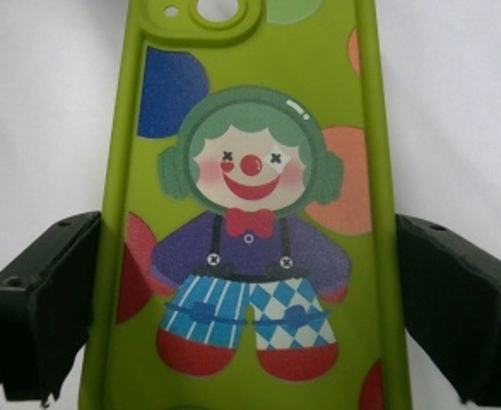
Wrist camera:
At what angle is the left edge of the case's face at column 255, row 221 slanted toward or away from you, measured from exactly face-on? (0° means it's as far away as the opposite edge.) 6 degrees toward
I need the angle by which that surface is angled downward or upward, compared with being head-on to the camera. 16 degrees up
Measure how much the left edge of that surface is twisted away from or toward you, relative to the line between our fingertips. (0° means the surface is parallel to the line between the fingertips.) 2 degrees away
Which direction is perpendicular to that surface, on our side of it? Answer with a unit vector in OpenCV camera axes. (0.08, -0.31, -0.95)
